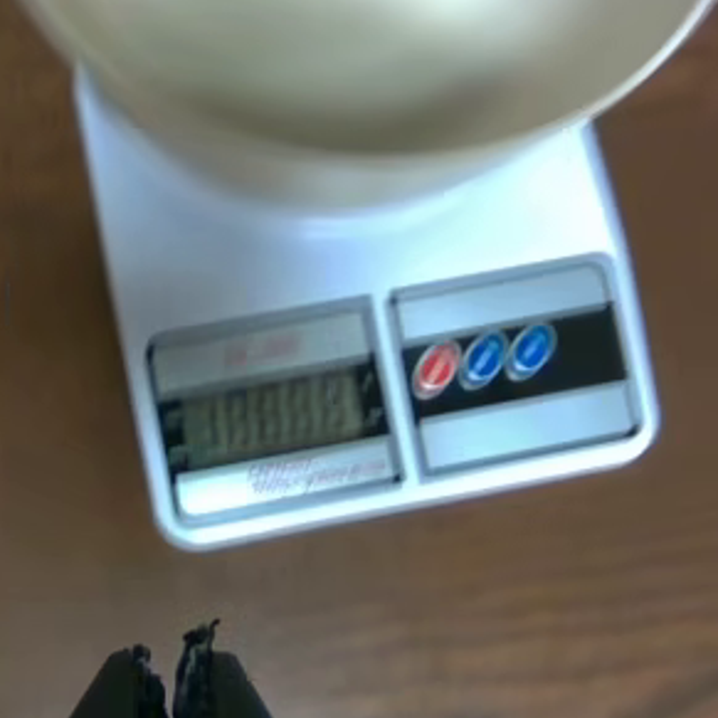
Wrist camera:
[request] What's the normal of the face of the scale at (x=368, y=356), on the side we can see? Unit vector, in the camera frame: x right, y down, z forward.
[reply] [0.22, -0.12, -0.97]
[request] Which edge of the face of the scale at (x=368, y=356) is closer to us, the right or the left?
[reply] The left edge.
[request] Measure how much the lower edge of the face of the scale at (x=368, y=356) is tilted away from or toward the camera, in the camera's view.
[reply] Toward the camera by 7°.
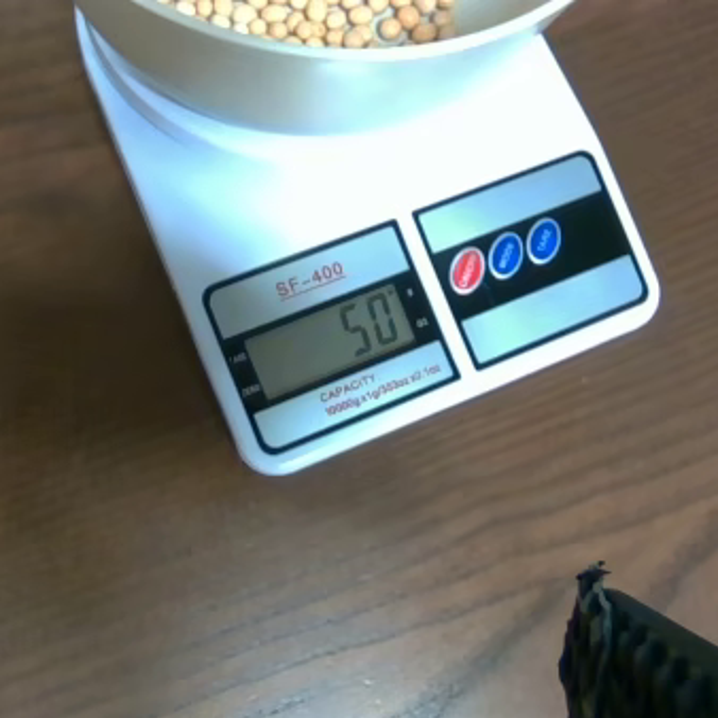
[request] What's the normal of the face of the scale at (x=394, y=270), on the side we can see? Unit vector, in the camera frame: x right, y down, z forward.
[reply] [0.23, -0.14, -0.96]
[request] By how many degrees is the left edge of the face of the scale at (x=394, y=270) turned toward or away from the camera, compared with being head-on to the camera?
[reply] Toward the camera by 17°.
